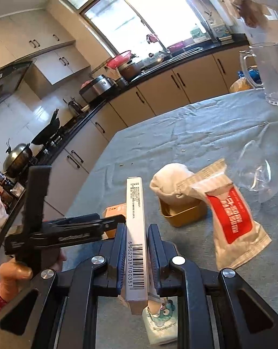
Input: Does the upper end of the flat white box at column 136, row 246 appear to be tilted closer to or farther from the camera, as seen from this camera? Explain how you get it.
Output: Ends: upper column 134, row 176; lower column 137, row 314
Axis, lower to upper (right, down, forward): [-0.03, -0.67, 0.74]
Result: farther
